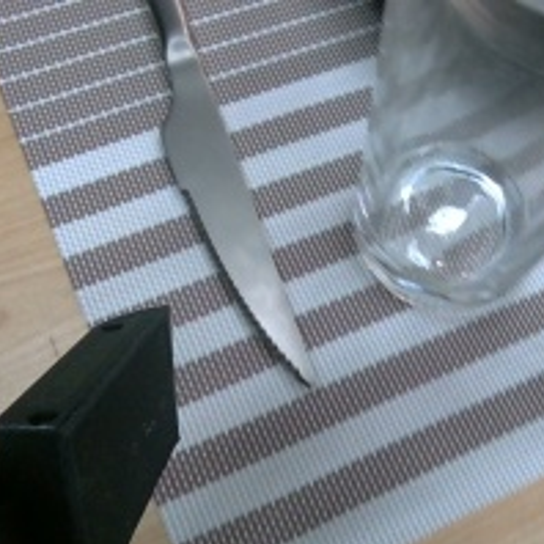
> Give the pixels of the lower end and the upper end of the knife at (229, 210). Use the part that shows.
(298, 391) and (148, 1)
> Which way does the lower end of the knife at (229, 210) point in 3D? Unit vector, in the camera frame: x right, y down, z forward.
x=0.34, y=0.86, z=-0.39
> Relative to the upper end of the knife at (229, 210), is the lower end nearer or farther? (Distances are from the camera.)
Nearer.
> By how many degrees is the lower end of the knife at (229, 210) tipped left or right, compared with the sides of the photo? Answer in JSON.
{"direction": "right", "degrees": 21}
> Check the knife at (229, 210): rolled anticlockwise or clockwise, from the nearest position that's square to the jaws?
Anticlockwise.
